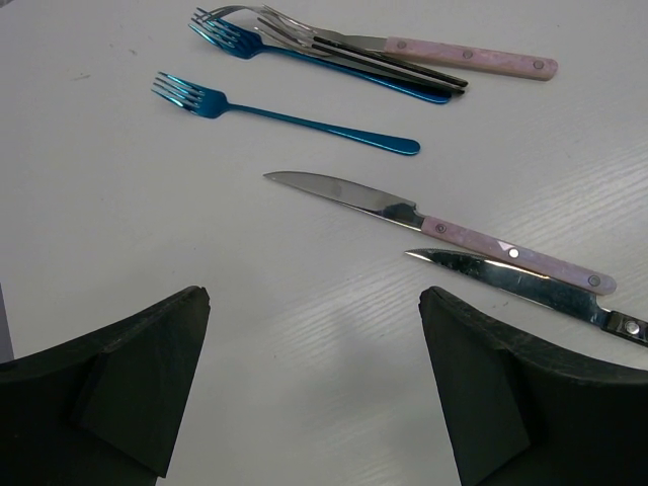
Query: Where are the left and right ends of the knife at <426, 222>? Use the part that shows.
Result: <267, 164> and <614, 290>
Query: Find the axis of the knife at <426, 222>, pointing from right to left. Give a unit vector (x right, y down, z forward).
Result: (-0.88, -0.36, 0.32)
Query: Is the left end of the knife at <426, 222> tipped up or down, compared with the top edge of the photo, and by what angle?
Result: up by 20 degrees
